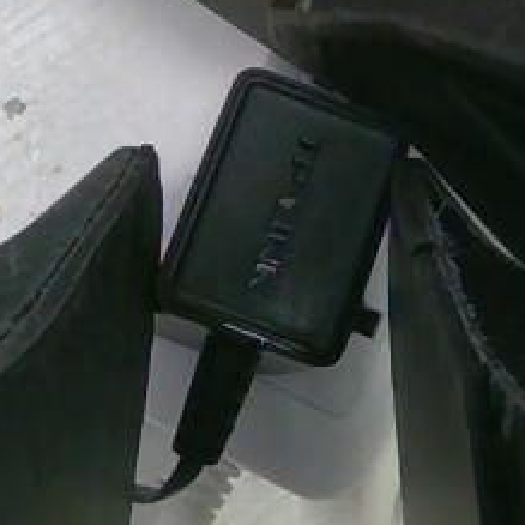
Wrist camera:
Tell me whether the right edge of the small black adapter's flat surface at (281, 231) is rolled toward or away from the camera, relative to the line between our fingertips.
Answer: away from the camera
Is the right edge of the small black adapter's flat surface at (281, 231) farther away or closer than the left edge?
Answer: farther away
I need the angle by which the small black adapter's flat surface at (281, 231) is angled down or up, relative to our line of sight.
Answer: 8 degrees up
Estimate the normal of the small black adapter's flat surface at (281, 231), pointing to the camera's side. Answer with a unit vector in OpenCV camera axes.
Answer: [0.13, -0.11, -0.99]
